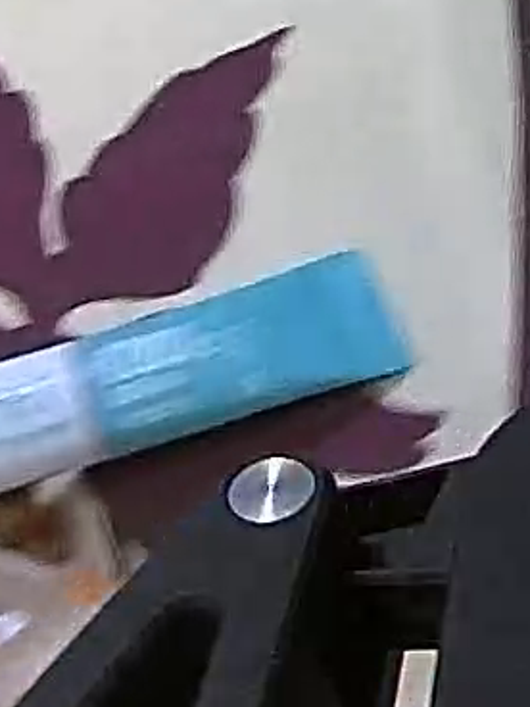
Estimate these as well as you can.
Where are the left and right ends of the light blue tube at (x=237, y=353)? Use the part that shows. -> (x=85, y=404) and (x=390, y=299)
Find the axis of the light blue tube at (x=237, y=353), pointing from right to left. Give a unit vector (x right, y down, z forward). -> [-0.93, 0.35, -0.13]
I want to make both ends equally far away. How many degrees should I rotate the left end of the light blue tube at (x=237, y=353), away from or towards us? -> turn it away from us by 6°
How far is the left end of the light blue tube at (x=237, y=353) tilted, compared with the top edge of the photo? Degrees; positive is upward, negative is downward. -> -19
